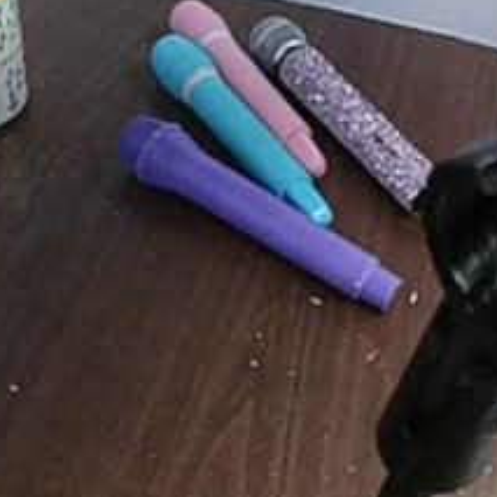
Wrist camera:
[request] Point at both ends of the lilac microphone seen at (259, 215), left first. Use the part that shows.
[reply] (125, 131) and (393, 299)
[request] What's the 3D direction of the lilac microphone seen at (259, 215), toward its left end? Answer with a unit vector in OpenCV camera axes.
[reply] x=-0.80, y=-0.51, z=0.31
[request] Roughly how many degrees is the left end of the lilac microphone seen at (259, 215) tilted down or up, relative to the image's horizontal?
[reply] 32° up
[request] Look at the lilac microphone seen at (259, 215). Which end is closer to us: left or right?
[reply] The right end
